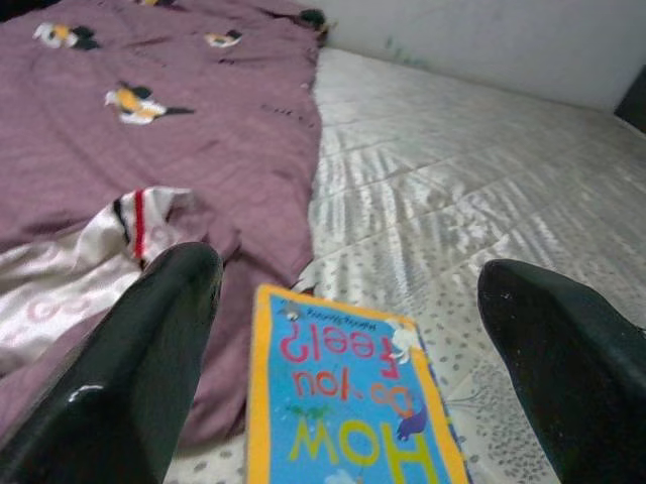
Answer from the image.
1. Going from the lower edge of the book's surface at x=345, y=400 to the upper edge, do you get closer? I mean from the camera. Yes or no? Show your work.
Normal (right, down, forward): [0.38, -0.75, -0.54]
Result: no
